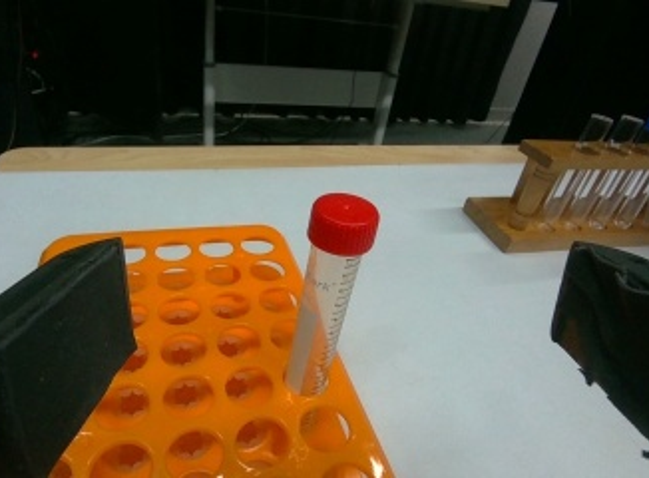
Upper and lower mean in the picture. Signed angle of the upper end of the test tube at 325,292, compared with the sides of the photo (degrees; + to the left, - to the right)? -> -13
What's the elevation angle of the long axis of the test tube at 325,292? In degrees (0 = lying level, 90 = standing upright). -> 87 degrees
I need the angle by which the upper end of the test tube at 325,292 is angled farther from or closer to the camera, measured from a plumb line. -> 3 degrees farther from the camera
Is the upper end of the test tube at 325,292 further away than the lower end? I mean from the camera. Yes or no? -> no
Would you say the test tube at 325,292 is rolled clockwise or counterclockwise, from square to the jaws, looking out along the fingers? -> clockwise
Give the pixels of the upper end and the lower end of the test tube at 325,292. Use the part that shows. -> 348,194 and 301,394
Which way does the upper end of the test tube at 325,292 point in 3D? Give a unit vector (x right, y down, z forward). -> (0.18, -0.84, -0.51)
